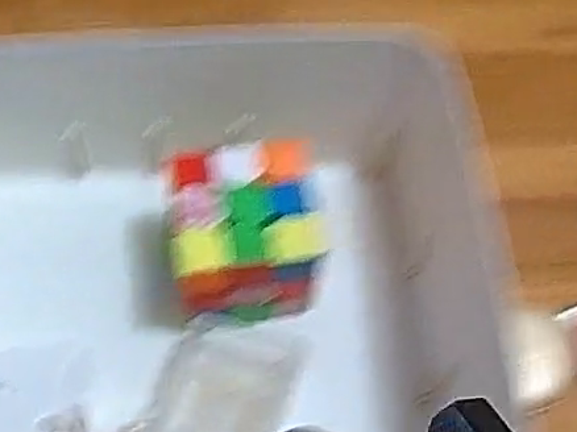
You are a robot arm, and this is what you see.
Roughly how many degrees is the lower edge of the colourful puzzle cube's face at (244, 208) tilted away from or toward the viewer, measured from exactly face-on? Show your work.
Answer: Normal (right, down, forward): [0.08, -0.51, -0.86]
Result: toward by 31 degrees
